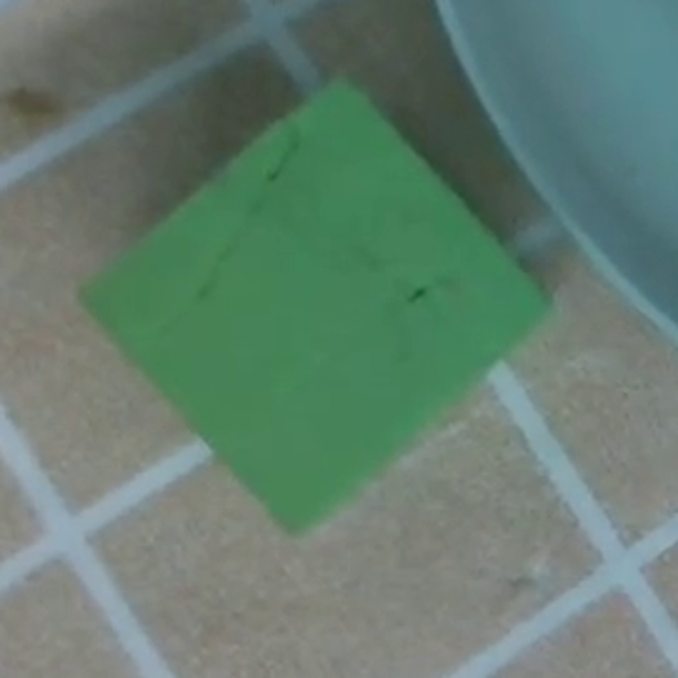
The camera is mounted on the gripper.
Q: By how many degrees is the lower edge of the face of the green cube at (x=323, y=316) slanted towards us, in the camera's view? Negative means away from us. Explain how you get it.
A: Normal (right, down, forward): (-0.05, 0.01, -1.00)
Result: 0
